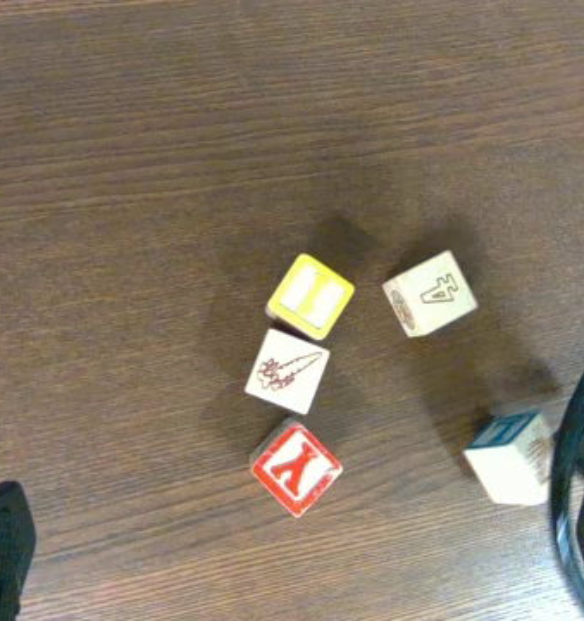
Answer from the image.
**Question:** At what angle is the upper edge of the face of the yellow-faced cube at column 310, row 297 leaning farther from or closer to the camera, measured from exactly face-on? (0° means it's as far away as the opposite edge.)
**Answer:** Farther by 5°

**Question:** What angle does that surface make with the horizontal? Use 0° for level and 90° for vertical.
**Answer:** 2°

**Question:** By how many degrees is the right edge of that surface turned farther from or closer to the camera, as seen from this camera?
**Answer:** Farther by 7°

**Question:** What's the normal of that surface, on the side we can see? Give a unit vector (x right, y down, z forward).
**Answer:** x=0.08, y=-0.06, z=-0.99

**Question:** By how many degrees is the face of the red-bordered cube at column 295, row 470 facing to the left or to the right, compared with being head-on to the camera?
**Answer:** Right by 4°

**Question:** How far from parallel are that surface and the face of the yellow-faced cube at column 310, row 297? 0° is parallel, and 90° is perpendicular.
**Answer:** 2°

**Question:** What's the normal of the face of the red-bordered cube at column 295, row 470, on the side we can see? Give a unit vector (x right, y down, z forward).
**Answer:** x=0.06, y=-0.09, z=-0.99

